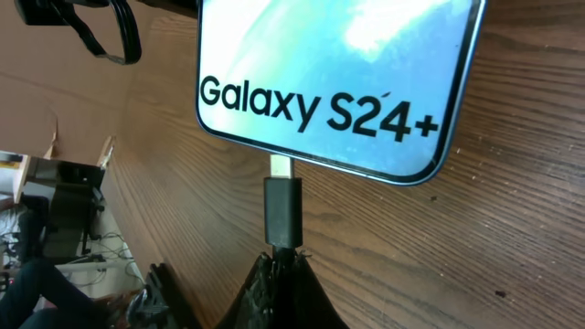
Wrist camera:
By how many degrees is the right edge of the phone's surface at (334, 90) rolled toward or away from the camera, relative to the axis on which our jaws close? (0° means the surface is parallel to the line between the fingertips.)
30 degrees toward the camera.
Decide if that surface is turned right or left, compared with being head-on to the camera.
Left.
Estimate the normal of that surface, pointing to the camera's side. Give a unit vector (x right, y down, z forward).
x=-0.50, y=0.17, z=-0.85
